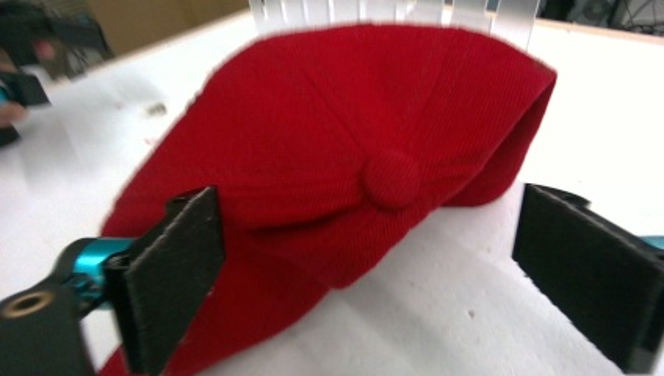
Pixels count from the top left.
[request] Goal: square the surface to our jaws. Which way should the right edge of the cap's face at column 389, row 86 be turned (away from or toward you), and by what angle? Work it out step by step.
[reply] Normal (right, down, forward): (-0.06, -0.38, -0.92)
Line between the fingertips: (1.00, 0.01, 0.01)
Result: turn it away from me by 4 degrees
